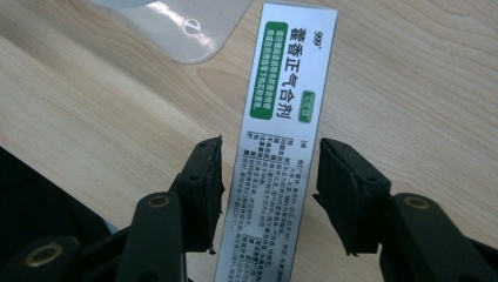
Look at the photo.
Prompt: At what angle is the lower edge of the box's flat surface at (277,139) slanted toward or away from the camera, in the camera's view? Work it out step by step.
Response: Normal (right, down, forward): [-0.13, 0.03, -0.99]
Result: away from the camera by 1 degree

